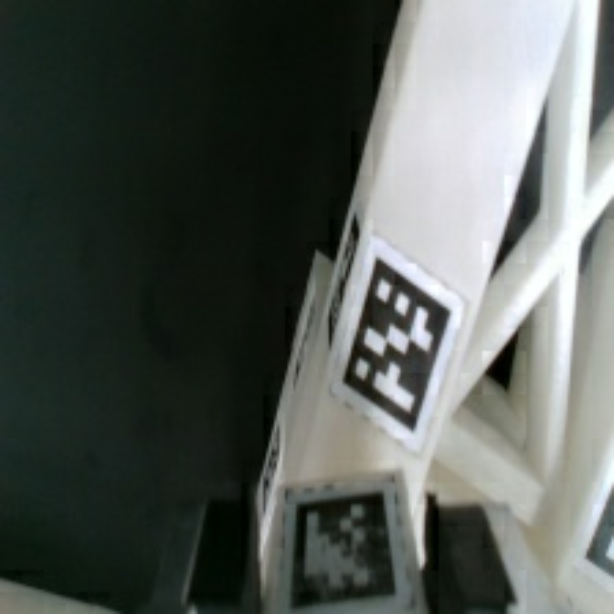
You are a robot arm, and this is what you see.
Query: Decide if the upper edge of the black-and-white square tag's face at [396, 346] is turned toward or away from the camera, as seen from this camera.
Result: Toward the camera.
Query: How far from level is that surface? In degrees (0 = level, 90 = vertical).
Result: 0 degrees.
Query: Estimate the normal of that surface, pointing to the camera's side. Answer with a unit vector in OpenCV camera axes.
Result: (-0.02, 0.29, -0.96)
